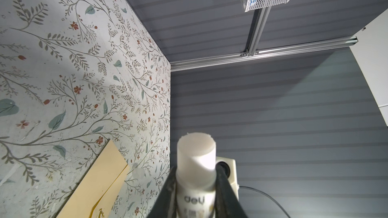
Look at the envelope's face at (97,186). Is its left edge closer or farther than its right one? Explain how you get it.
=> Normal (right, down, forward): (0.98, -0.09, -0.16)
Result: Closer.
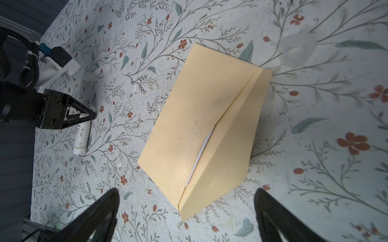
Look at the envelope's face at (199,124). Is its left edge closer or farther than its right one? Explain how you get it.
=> Normal (right, down, forward): (-0.40, -0.07, -0.91)
Result: Farther.
